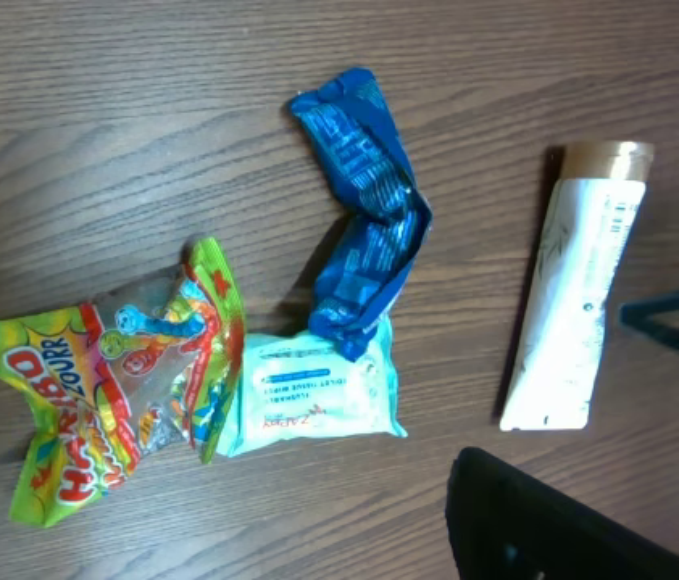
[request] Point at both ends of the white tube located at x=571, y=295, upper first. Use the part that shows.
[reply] x=607, y=142 and x=538, y=440
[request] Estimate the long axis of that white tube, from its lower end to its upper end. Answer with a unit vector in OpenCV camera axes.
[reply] x=0.14, y=-0.98, z=-0.12
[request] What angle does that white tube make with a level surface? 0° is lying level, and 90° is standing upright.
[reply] 3 degrees.
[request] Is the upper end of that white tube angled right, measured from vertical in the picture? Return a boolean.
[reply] True
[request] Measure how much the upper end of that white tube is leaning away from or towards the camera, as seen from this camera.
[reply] 4 degrees towards the camera.
